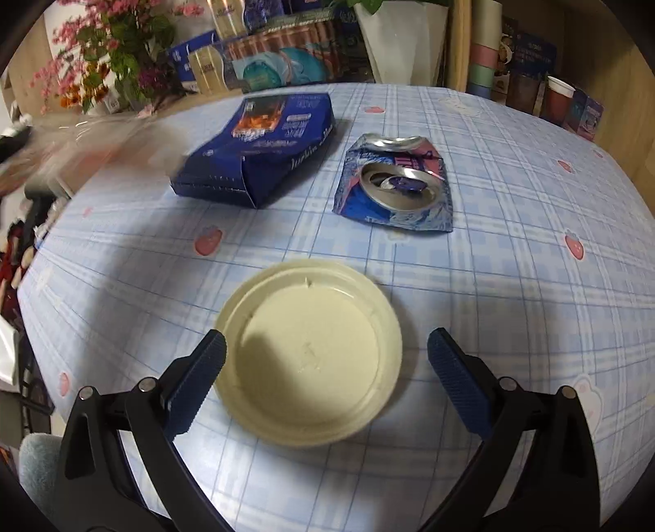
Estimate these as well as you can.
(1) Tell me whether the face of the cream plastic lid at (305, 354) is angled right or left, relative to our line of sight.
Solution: left
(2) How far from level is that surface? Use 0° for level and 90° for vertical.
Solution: 1°
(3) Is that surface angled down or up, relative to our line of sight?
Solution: up
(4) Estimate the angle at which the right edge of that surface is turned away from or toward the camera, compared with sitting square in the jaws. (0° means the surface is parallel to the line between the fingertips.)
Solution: 7° toward the camera
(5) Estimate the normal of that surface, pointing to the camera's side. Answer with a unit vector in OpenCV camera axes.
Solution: [-0.11, -0.53, -0.84]
